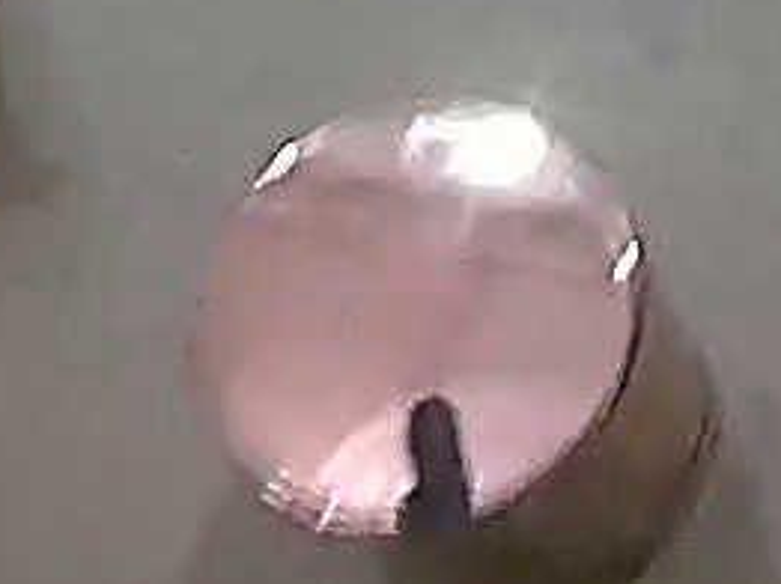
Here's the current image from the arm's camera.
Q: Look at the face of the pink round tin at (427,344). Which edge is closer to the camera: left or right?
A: right
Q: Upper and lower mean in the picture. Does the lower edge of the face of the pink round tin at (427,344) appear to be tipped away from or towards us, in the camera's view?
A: towards
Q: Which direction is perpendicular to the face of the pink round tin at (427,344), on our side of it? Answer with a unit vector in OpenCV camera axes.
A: [-0.31, -0.26, -0.91]
